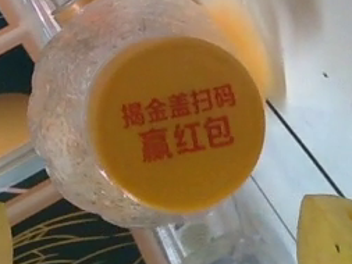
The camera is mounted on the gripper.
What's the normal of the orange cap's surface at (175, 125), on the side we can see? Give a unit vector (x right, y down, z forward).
x=0.09, y=0.16, z=-0.98

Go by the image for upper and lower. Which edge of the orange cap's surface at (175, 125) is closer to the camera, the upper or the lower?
The upper edge.

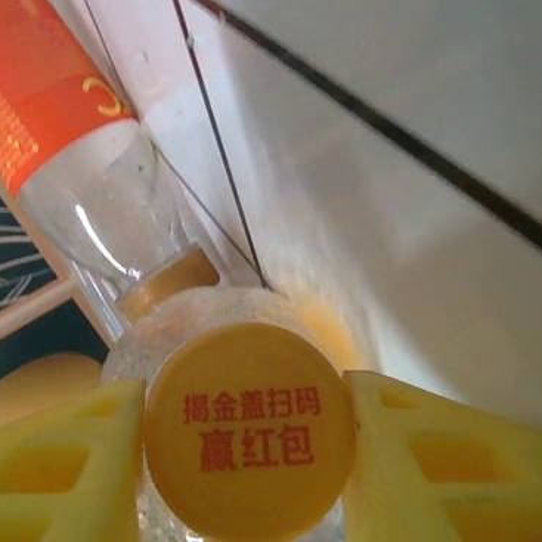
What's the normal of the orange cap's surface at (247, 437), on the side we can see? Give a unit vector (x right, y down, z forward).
x=0.03, y=-0.16, z=-0.99

